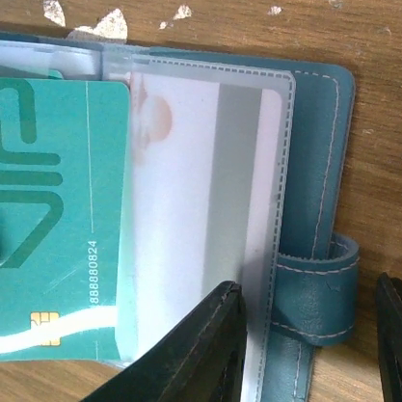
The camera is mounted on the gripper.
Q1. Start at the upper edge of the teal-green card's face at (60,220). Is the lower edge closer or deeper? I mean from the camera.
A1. Deeper.

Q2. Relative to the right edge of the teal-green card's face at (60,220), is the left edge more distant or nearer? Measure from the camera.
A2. More distant.

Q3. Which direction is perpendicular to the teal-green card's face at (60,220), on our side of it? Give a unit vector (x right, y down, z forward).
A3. (-0.31, 0.21, -0.93)

